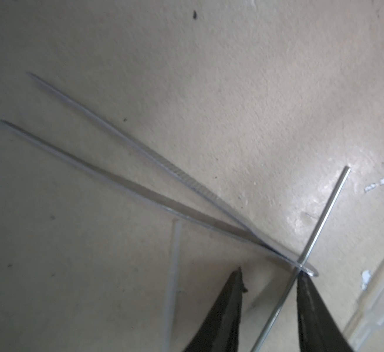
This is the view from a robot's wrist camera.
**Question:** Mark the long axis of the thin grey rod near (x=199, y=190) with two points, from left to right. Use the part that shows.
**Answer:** (x=31, y=68) and (x=317, y=275)

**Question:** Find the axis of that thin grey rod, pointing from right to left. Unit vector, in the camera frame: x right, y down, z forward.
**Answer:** [-0.80, -0.59, 0.10]

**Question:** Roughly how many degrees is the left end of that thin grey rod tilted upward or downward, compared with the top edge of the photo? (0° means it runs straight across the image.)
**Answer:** 36 deg up

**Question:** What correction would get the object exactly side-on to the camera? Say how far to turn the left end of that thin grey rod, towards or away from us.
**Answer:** turn it 3 deg towards us

